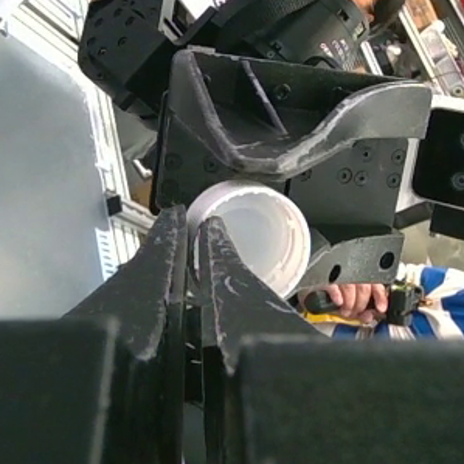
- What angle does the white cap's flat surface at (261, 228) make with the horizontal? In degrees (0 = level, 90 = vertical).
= 55 deg.
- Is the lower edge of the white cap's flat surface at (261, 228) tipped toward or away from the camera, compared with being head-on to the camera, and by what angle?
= Toward the camera by 1 deg.
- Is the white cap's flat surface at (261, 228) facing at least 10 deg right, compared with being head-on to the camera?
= Yes.
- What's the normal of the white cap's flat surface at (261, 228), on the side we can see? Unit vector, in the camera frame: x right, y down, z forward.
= (0.31, -0.01, -0.95)
